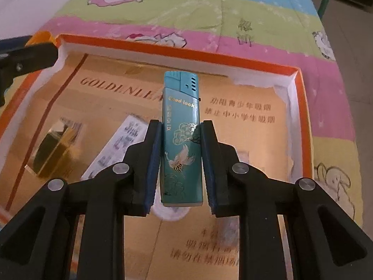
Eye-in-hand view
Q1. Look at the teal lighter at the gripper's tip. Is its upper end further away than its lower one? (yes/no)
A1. Yes

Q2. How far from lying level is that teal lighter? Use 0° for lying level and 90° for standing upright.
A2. 9°

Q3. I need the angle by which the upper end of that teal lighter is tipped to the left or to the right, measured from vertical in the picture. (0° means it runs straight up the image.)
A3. 0°

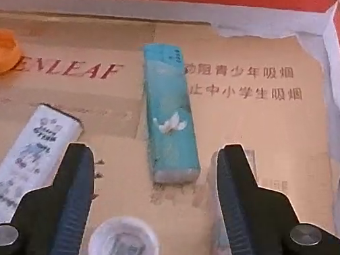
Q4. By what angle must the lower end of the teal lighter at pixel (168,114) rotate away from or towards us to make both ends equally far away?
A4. Turn it away from us by 34°

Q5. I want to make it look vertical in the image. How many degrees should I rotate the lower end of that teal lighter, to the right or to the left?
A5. Turn it left by 6°

